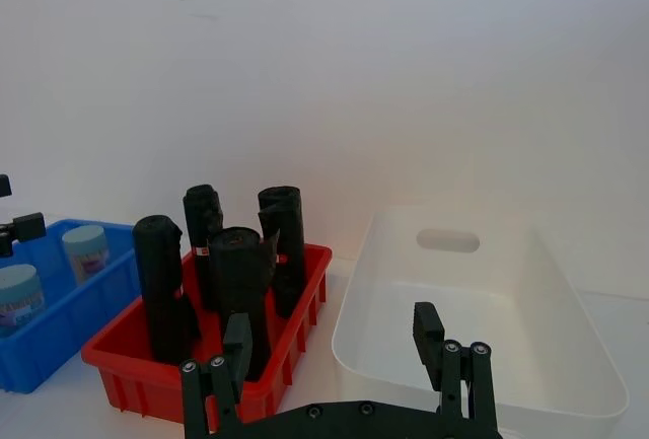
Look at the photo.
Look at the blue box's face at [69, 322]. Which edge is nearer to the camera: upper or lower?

upper

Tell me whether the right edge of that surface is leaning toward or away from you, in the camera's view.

away

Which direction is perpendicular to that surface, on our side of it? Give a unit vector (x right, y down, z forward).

x=0.96, y=0.18, z=-0.20

